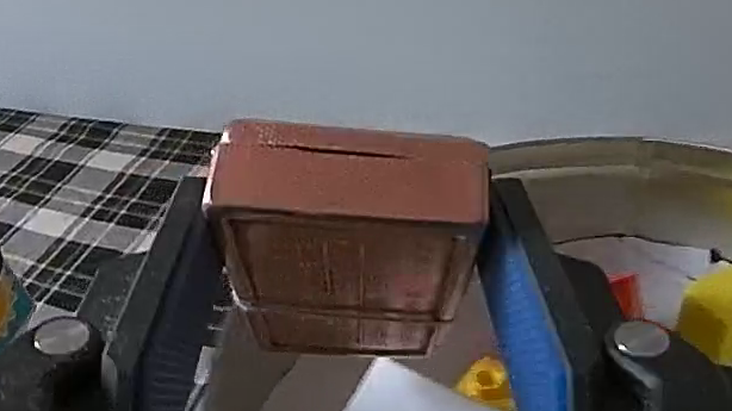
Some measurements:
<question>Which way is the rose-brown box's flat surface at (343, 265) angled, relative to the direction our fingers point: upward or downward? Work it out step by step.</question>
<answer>Normal (right, down, forward): (-0.03, 0.82, -0.58)
Fingers: (-0.03, -0.50, 0.86)
Result: down</answer>
